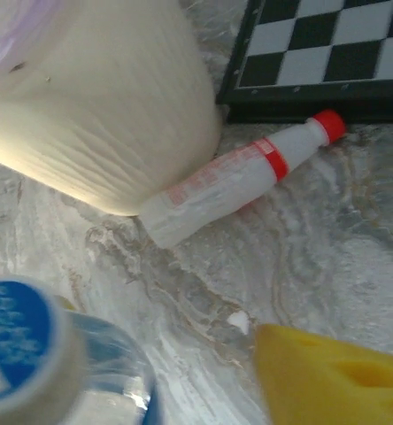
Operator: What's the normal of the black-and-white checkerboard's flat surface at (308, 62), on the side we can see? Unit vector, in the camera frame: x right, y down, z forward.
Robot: [-0.37, -0.33, -0.87]
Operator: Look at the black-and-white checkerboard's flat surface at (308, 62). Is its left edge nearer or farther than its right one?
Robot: farther
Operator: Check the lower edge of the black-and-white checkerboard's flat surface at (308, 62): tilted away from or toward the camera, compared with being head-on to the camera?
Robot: toward
